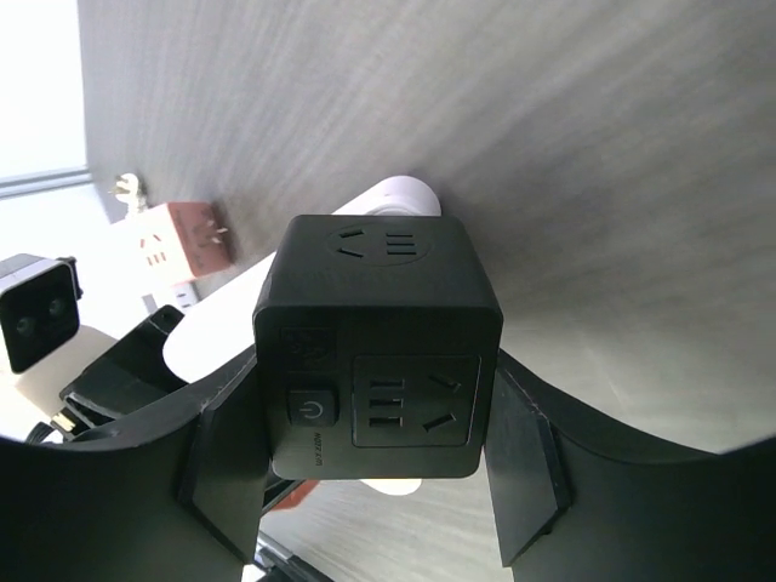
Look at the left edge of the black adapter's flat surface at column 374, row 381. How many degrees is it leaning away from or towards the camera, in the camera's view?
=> 0°
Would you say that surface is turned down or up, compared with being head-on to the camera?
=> Down
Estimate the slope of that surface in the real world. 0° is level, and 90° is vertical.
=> 51°
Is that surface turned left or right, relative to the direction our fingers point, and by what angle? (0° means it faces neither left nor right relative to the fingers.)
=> Right by 1°
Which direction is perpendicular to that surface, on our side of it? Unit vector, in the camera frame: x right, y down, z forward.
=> (0.02, 0.46, -0.89)
